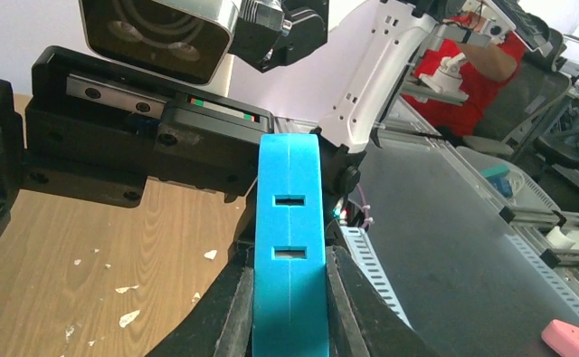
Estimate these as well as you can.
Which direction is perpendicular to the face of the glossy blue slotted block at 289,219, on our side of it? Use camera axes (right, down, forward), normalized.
(0.01, -0.44, -0.90)
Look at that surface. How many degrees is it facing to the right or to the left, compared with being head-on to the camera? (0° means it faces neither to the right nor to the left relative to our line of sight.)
To the right by 1 degree
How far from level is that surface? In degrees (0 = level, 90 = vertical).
32 degrees
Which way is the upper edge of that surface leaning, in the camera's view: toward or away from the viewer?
Away from the viewer
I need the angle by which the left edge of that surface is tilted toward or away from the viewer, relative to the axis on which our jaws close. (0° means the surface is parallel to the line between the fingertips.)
Toward the viewer by 1 degree
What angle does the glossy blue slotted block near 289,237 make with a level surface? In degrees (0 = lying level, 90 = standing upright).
26 degrees
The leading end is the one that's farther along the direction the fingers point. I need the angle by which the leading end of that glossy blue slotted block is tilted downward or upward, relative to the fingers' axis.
Upward by 34 degrees
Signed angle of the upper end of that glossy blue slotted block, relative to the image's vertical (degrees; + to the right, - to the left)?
-1
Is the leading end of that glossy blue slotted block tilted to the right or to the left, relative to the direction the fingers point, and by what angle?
0 degrees
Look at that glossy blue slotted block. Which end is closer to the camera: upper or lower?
The lower end
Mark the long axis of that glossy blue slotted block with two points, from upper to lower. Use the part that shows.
287,134 and 291,356
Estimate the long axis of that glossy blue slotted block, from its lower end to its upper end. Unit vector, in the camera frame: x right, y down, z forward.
(-0.02, -0.90, 0.43)
